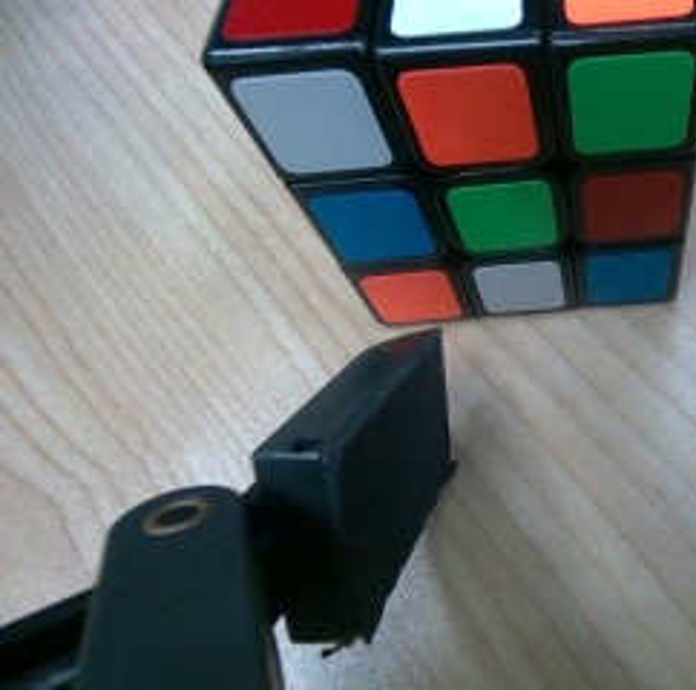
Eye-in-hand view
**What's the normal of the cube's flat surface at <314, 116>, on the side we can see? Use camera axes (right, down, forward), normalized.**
[-0.14, 0.86, -0.50]

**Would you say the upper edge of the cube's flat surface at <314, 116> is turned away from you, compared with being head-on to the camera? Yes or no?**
No

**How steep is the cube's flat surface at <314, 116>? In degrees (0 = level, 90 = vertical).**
87°

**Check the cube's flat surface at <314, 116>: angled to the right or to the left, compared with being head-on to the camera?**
To the left

